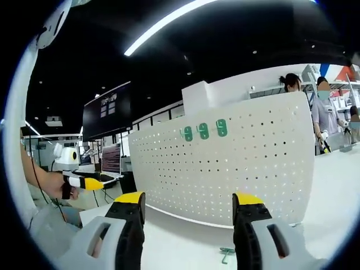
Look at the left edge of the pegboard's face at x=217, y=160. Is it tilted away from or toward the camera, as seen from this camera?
away

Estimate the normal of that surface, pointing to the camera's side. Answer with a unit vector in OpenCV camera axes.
x=-0.60, y=0.02, z=-0.80

